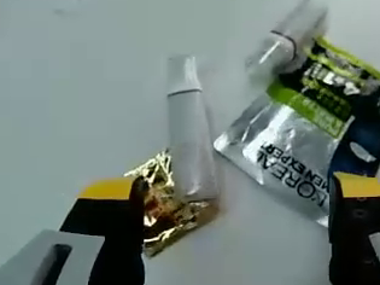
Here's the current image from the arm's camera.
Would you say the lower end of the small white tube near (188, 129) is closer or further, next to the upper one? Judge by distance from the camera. Closer
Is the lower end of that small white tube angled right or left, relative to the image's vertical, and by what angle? Right by 7 deg
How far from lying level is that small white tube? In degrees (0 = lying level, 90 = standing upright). 2 deg
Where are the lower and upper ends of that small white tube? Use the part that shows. (198, 201) and (181, 56)
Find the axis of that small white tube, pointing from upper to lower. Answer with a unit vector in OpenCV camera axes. (0.10, 0.89, -0.45)
